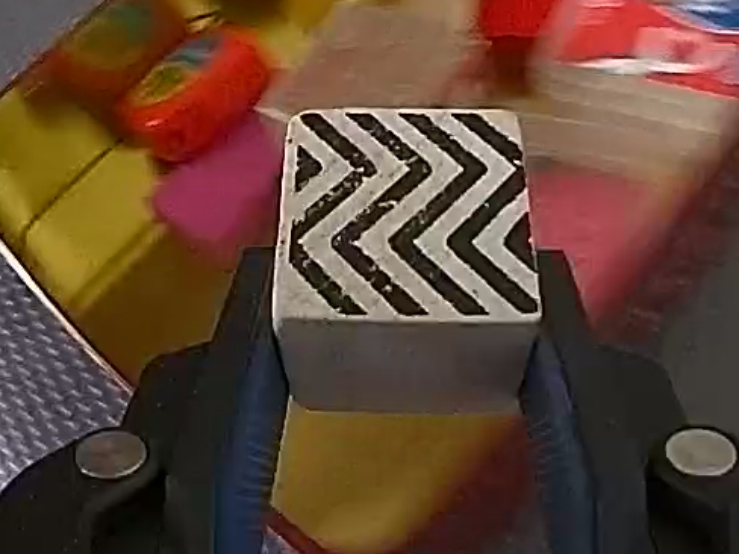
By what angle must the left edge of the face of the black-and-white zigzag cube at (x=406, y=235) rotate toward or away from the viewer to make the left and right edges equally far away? Turn it toward the viewer by 1 degree
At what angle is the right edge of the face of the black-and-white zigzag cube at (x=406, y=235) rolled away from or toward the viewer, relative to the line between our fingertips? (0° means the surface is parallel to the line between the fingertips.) Toward the viewer by 1 degree
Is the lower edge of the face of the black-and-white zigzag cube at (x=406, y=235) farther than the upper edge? No
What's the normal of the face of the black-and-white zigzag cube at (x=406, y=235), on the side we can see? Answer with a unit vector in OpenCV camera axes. (-0.05, -0.52, -0.85)
